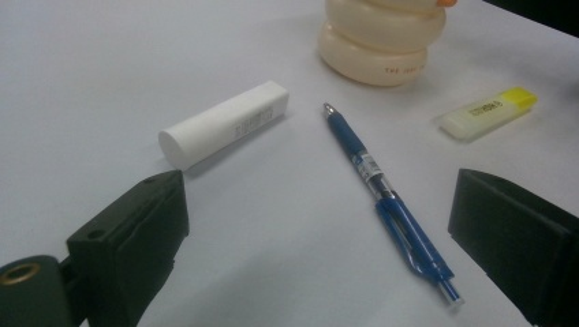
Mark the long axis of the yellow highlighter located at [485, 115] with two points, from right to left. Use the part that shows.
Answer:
[535, 95] and [443, 132]
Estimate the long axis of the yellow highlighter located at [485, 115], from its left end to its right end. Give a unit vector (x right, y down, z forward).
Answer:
x=0.85, y=-0.30, z=0.44
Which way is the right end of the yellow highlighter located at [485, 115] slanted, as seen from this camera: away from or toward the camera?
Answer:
Away from the camera.
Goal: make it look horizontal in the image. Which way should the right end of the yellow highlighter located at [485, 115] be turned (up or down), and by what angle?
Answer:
Turn it down by 22°.
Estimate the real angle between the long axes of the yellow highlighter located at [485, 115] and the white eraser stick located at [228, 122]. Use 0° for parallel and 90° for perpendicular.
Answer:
20°.
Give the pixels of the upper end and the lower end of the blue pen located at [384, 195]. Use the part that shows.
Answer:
[325, 103] and [455, 306]
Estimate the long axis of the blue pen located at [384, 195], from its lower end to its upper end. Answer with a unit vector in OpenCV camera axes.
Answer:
x=-0.32, y=-0.73, z=0.60
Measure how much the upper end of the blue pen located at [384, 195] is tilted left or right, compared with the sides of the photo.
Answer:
Left by 33°.
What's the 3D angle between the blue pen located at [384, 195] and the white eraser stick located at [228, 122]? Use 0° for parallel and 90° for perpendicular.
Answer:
58°.
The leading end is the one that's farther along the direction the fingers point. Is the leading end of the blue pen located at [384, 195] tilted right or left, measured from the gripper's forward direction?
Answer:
Left.
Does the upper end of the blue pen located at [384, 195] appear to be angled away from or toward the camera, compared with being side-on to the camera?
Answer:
Away from the camera.
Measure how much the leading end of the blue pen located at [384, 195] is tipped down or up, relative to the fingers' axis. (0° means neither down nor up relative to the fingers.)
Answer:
Up by 33°.
